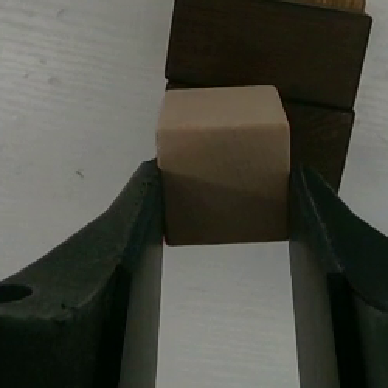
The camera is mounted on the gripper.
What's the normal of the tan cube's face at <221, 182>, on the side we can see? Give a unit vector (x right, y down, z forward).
x=0.00, y=0.40, z=-0.91
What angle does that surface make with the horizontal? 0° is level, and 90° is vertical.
4°.
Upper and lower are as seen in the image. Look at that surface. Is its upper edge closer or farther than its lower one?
Closer.
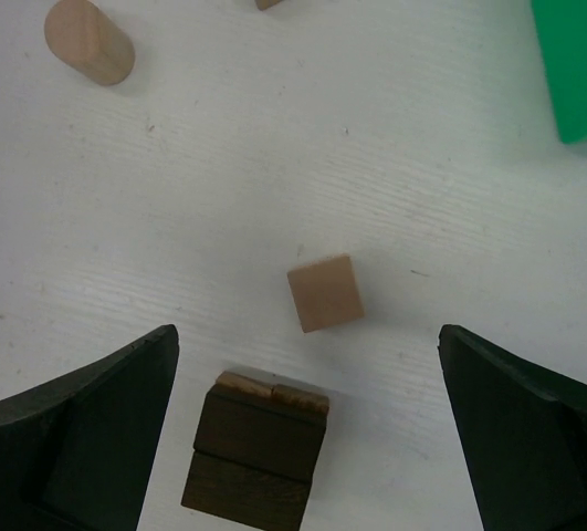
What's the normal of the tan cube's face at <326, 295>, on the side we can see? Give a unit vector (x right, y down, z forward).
x=-0.12, y=0.05, z=-0.99
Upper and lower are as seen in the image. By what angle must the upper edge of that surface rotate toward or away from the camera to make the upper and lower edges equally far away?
Turn it 7° away from the camera.
